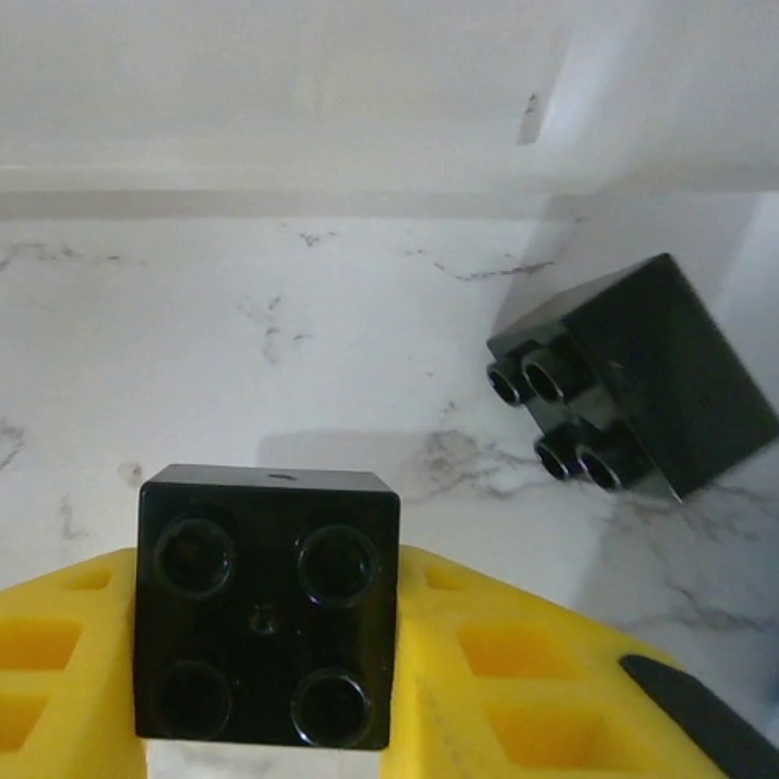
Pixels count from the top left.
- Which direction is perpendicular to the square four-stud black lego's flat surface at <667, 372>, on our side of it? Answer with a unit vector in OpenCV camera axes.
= (0.20, -0.04, -0.98)
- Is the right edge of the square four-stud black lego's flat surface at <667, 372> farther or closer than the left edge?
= Farther.
